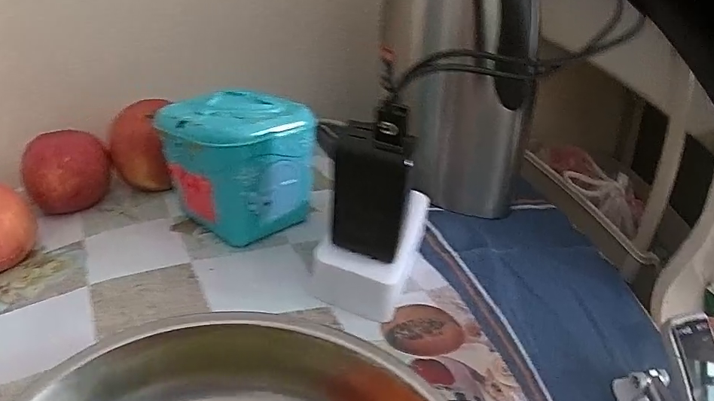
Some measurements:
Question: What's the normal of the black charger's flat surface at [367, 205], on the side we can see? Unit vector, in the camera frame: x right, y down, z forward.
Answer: [-0.22, 0.47, -0.85]

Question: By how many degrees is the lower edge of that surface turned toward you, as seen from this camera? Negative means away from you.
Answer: -29

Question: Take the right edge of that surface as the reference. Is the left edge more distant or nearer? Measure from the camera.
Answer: More distant

